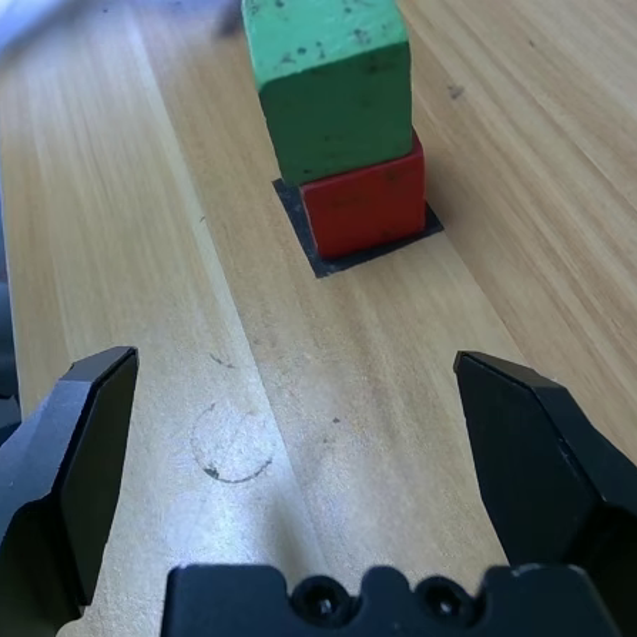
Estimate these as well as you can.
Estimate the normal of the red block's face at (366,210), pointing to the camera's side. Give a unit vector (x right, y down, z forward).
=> (0.19, 0.82, -0.54)
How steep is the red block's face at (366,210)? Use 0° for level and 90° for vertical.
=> 89 degrees
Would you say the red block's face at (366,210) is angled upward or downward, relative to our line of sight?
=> down
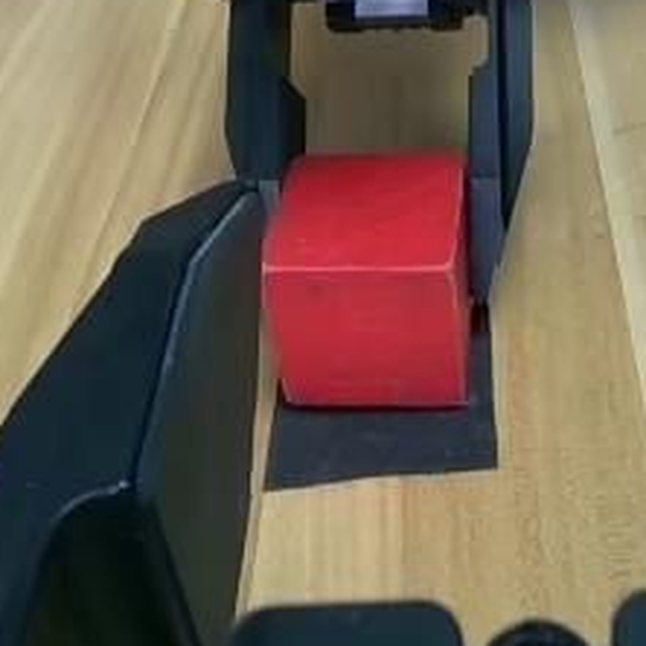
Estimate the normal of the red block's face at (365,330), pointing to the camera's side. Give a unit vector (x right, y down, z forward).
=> (-0.17, 0.64, -0.75)
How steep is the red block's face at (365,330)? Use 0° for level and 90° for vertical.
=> 84 degrees
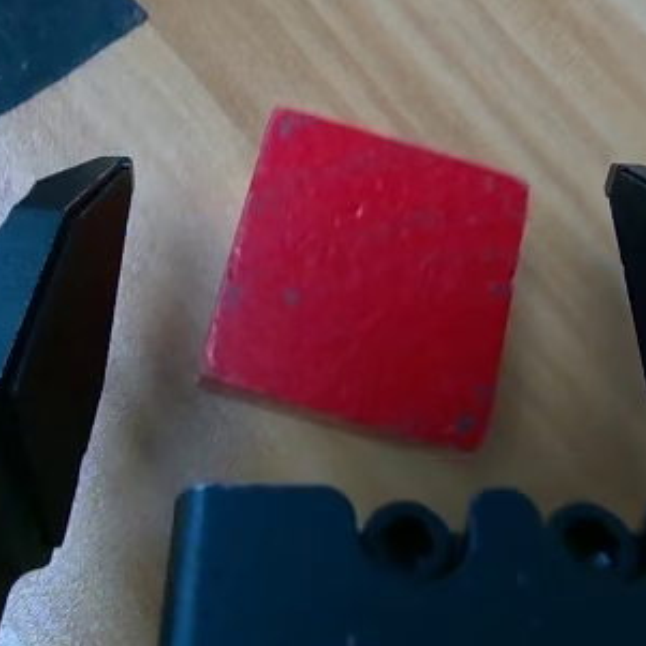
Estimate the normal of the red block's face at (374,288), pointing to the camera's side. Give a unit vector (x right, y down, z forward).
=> (0.13, -0.11, -0.98)
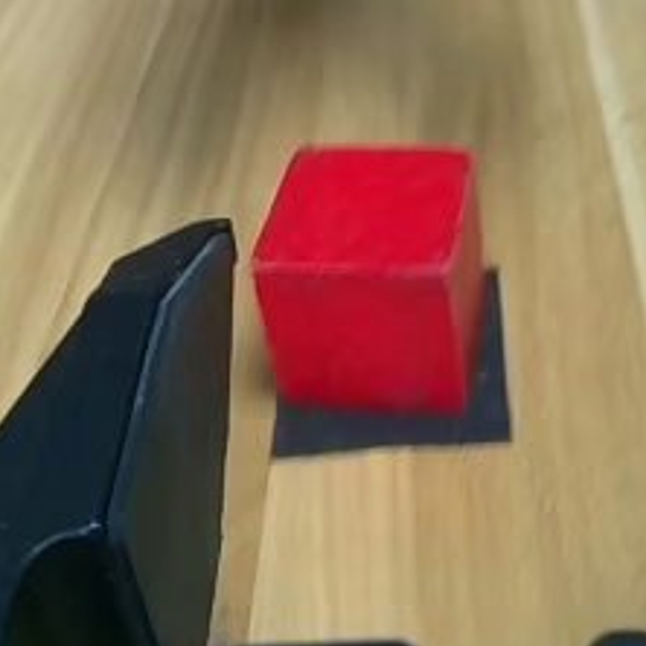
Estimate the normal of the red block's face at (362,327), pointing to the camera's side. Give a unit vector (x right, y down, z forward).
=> (-0.20, 0.70, -0.69)
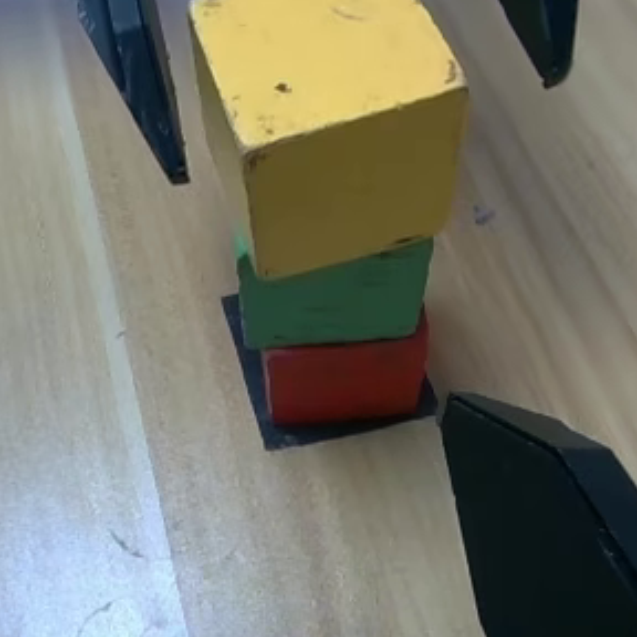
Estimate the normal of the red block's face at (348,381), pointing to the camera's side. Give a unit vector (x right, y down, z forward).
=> (0.13, 0.80, -0.58)
